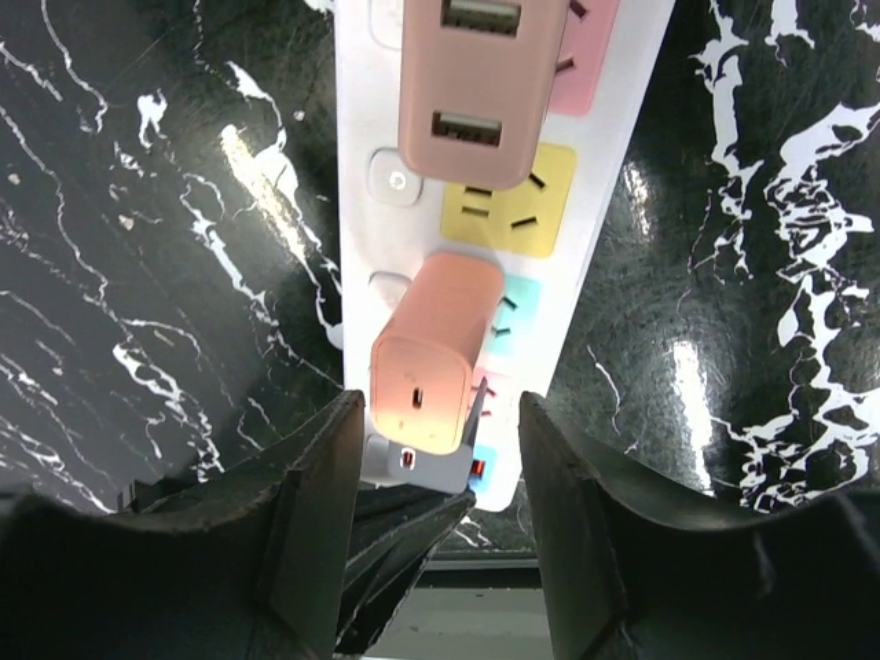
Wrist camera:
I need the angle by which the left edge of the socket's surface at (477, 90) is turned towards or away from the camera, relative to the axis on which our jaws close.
11° away
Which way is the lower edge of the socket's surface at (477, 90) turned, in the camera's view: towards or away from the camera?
away
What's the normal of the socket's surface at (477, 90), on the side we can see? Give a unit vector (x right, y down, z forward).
[-0.19, 0.62, -0.76]
